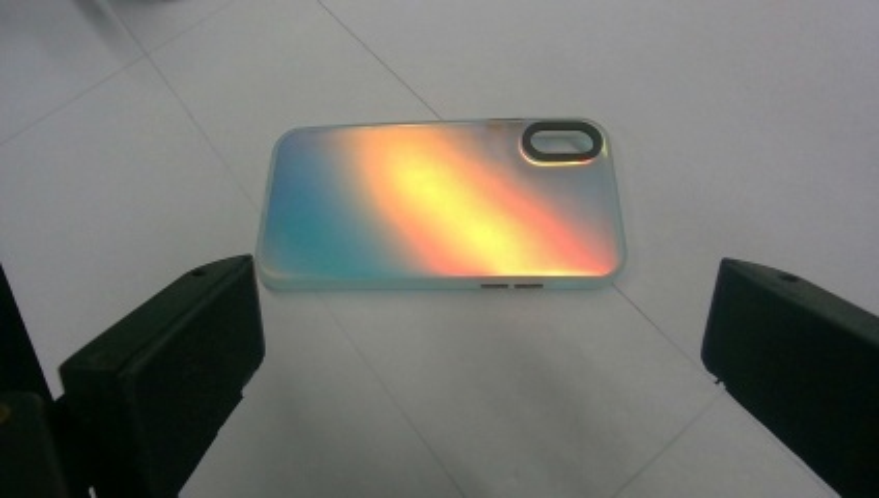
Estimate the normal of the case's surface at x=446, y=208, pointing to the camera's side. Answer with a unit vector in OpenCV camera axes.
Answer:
(-0.11, -0.33, -0.94)
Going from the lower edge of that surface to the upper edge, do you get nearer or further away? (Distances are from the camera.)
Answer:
Further away.
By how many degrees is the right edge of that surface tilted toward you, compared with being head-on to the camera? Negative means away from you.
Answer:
6
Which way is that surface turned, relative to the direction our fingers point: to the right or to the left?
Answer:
Left.
